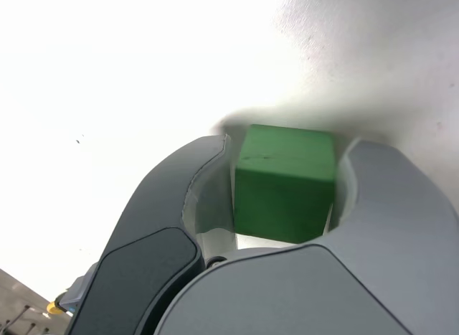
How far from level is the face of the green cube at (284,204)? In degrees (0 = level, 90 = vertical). 8°
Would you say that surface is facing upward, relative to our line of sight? no
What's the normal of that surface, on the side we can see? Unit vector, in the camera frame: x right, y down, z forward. [-0.24, 0.47, -0.85]
